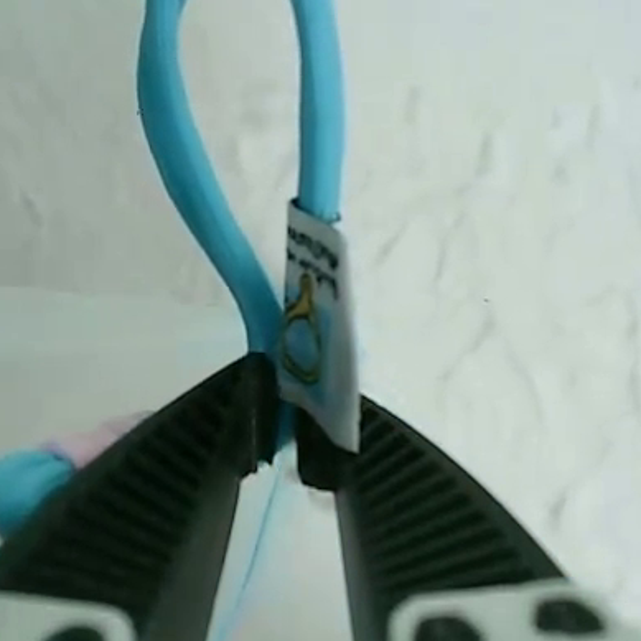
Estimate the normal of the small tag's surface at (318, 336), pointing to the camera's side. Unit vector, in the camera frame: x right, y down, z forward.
x=-0.82, y=0.29, z=-0.49
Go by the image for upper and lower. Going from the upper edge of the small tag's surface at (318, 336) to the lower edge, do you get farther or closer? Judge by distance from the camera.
farther
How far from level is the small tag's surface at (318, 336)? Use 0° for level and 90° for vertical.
52 degrees
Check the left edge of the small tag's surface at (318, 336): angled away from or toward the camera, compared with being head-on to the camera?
away
